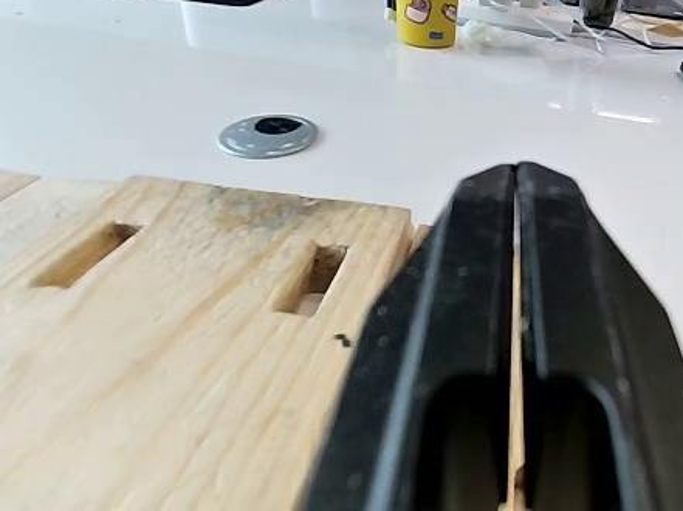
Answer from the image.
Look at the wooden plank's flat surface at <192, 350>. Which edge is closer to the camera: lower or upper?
Lower.
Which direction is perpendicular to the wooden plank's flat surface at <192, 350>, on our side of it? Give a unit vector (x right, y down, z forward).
x=-0.07, y=-0.75, z=-0.65
